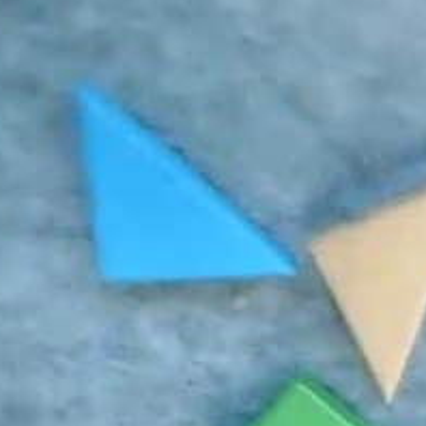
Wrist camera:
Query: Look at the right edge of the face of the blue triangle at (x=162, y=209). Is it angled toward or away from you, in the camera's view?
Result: Toward.
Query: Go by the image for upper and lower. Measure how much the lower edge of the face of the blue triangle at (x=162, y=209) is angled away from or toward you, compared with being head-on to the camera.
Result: 7 degrees away.
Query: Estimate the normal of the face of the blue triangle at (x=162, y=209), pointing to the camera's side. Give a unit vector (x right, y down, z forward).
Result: [-0.12, 0.13, -0.98]
